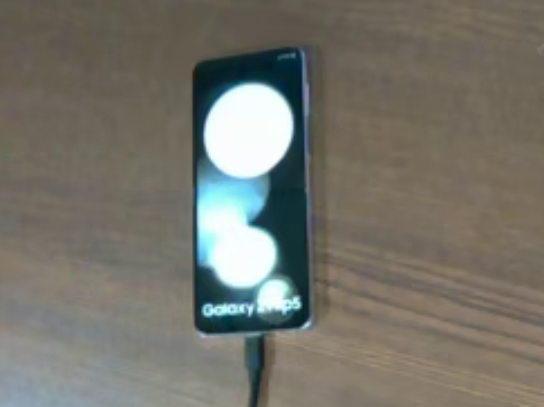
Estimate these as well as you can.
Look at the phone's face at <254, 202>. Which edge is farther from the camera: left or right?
left
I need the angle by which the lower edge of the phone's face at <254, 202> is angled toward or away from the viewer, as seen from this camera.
toward by 14 degrees
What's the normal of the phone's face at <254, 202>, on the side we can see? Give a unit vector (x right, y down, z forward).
x=-0.42, y=-0.22, z=-0.88
